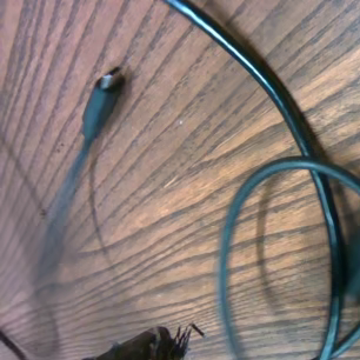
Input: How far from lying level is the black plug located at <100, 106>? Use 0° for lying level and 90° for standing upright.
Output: 2°
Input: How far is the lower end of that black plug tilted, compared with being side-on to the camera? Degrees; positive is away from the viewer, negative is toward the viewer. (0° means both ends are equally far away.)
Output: 50
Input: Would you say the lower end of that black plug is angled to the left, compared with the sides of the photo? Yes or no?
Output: yes
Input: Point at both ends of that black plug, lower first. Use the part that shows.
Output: <83, 145> and <118, 67>
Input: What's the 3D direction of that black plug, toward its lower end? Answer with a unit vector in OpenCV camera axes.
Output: [-0.35, 0.49, 0.80]
